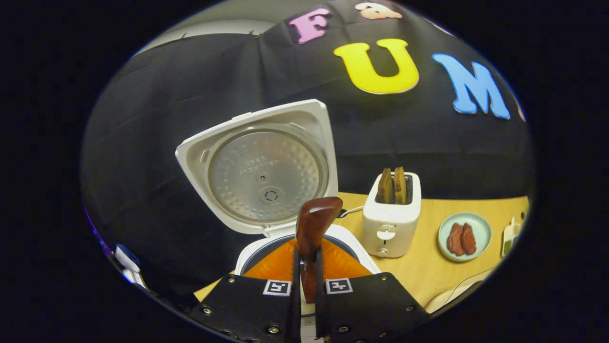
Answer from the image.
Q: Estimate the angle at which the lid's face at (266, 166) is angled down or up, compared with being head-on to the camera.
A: down by 22 degrees
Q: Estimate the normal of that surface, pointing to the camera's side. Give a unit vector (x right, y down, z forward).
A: x=0.24, y=0.40, z=-0.89
